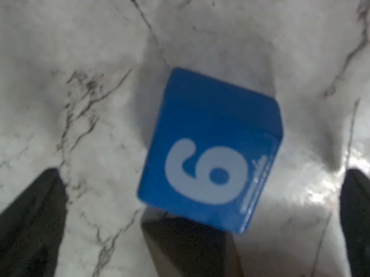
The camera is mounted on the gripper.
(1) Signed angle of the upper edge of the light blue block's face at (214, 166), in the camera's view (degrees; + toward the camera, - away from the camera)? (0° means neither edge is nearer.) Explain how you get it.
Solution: Normal (right, down, forward): x=-0.13, y=0.60, z=-0.79
Result: 41
